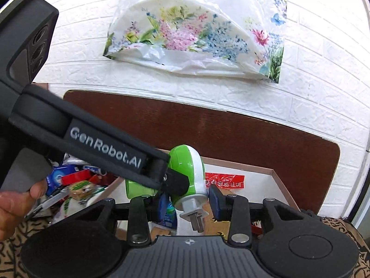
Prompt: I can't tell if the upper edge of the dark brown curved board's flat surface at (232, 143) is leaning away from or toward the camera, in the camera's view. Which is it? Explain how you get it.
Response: Normal (right, down, forward): x=-0.16, y=0.15, z=-0.98
Result: toward the camera

